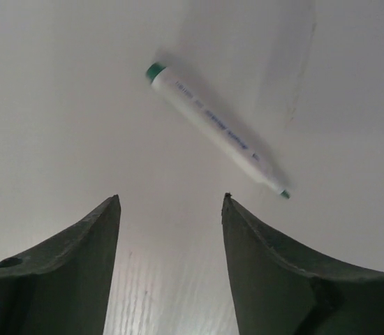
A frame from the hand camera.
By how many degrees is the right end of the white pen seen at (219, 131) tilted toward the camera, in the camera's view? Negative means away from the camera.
-7
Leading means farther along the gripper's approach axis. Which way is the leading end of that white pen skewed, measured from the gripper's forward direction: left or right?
left
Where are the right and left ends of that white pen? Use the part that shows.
(289, 197) and (150, 67)
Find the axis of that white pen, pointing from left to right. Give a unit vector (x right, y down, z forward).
(0.73, 0.67, 0.12)
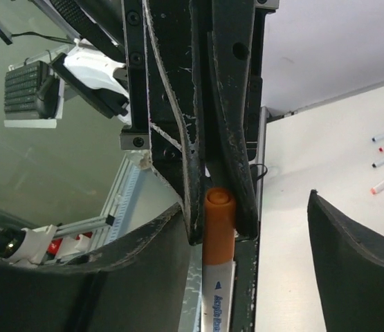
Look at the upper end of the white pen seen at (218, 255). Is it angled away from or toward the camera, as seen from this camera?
toward
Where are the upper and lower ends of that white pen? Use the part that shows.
(222, 187) and (214, 331)
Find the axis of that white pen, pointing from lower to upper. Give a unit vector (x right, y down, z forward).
(0.01, -0.90, -0.43)
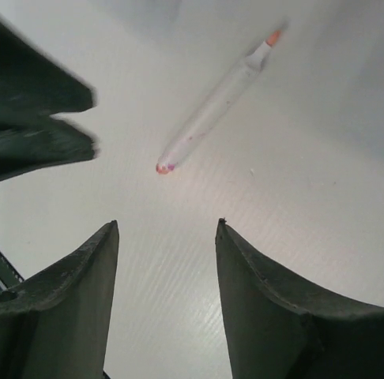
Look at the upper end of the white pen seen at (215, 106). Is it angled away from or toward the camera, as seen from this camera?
toward
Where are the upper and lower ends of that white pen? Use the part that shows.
(280, 29) and (159, 173)
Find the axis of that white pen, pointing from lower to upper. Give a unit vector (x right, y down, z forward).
(0.57, -0.57, -0.59)
